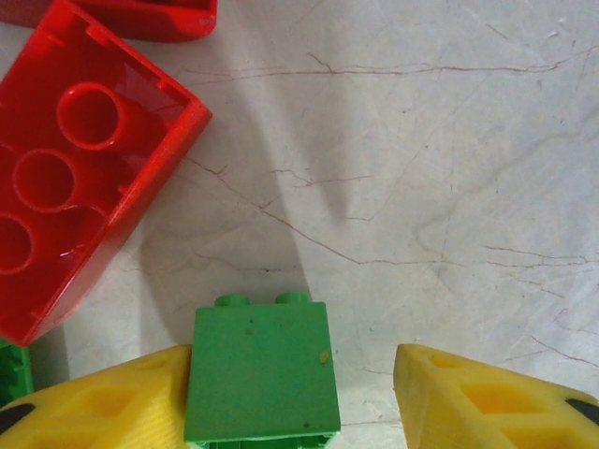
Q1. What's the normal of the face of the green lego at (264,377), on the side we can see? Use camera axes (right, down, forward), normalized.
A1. (0.00, -0.54, -0.84)

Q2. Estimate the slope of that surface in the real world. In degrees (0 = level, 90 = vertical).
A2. 40°

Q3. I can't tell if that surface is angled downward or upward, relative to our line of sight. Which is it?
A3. Upward

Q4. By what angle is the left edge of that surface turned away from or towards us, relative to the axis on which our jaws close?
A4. 0°

